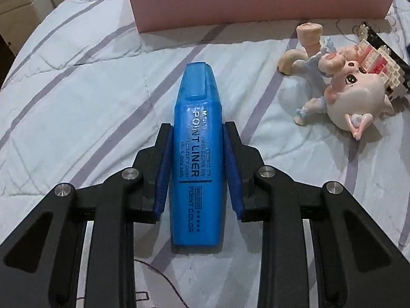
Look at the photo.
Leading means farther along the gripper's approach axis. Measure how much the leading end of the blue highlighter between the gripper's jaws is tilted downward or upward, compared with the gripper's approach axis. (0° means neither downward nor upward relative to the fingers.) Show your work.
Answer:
Ends: upper x=196, y=62; lower x=198, y=246
Axis, lower to upper (right, down, forward): x=-0.03, y=-0.97, z=0.26
Fingers: x=-0.05, y=-0.59, z=0.81
Result: 39 deg upward
